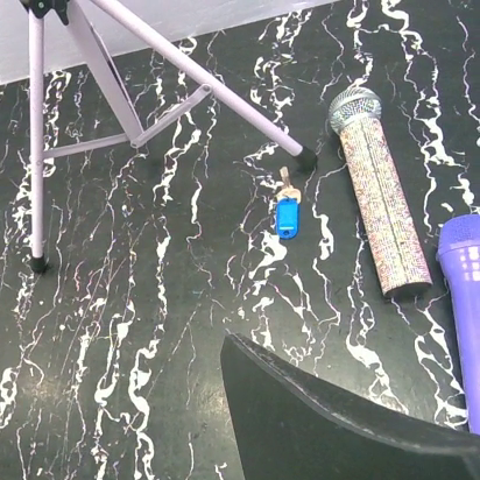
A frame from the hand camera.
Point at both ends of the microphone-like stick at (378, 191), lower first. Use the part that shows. (410, 293) and (346, 89)
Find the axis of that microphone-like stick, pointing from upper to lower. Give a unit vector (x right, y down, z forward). (0.14, 0.88, -0.46)
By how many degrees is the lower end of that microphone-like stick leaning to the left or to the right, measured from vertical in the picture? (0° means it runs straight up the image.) Right by 17 degrees
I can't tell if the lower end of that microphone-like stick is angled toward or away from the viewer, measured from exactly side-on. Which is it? Toward
